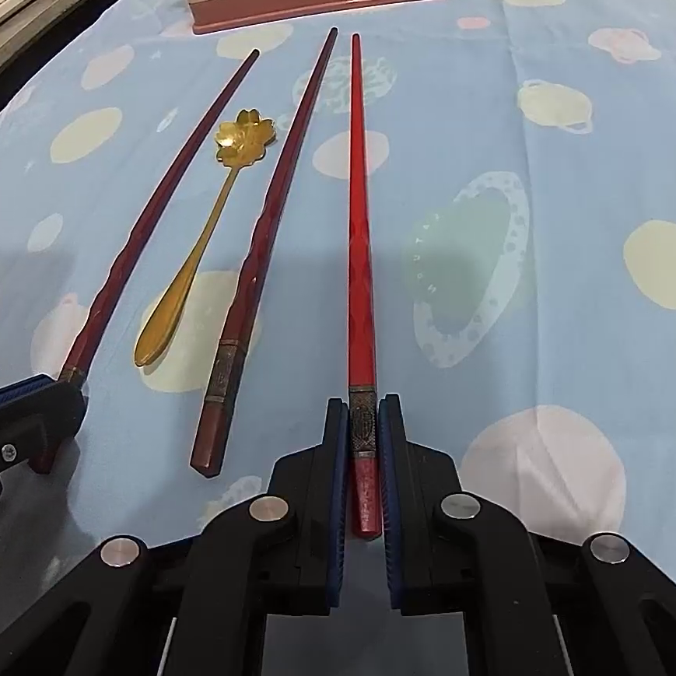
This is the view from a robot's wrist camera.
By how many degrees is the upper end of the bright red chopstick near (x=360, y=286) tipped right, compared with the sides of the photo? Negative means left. -1
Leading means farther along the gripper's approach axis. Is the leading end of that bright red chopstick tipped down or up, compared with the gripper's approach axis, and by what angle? 40 deg up.
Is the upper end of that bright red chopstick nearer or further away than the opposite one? Further away.
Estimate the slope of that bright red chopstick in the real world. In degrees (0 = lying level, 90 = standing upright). 2 deg.
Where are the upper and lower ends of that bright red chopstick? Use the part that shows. (x=355, y=34) and (x=365, y=538)
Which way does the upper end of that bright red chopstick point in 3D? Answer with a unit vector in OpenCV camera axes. (0.01, -0.86, 0.51)
